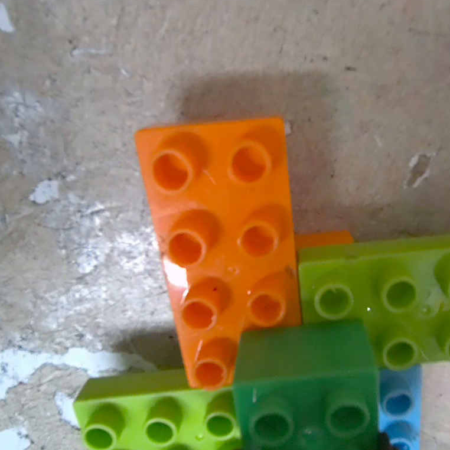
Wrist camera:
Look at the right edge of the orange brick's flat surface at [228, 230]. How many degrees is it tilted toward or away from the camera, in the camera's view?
Toward by 9°.
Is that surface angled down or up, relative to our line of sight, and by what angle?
Down by 18°.
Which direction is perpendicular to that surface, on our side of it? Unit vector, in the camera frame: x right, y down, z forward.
[-0.15, 0.30, -0.94]
